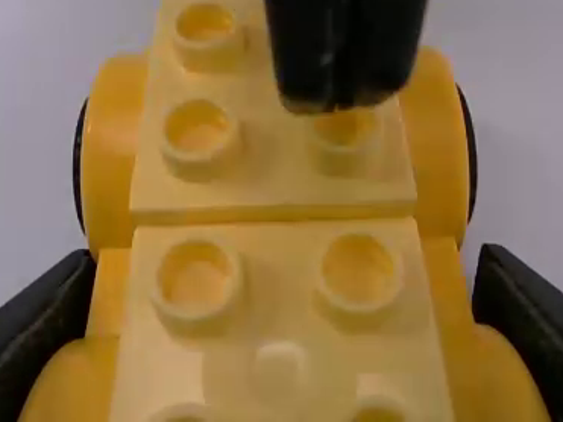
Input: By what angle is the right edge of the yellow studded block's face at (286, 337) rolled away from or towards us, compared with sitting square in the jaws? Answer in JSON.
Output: {"direction": "towards", "degrees": 4}
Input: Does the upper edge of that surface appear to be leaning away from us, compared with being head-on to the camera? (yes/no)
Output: yes
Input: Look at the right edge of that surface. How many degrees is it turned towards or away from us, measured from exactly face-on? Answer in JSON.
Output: {"direction": "towards", "degrees": 5}
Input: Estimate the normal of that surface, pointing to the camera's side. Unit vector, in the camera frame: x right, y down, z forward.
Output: [-0.09, -0.47, -0.88]
